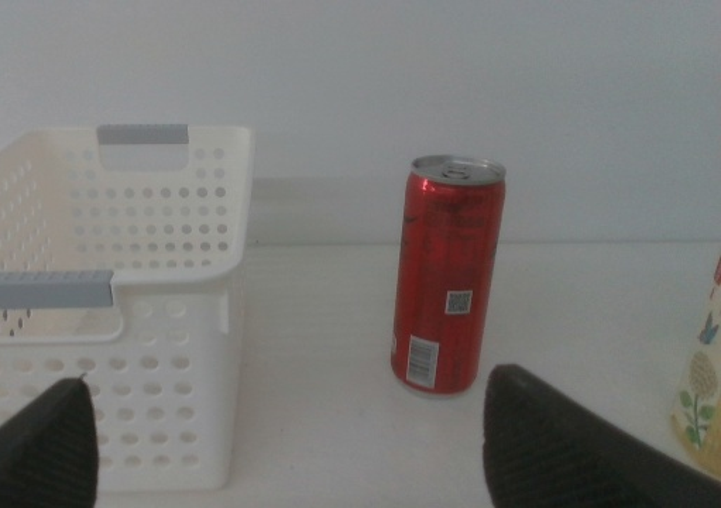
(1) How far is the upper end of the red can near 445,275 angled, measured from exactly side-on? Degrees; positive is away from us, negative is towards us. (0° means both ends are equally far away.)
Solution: -32
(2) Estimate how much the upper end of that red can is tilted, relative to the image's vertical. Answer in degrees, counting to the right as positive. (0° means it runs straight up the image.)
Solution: 4
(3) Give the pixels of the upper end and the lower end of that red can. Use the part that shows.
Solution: 454,156 and 437,395
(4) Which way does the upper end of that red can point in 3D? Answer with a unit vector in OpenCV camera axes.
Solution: (0.00, -0.87, -0.49)
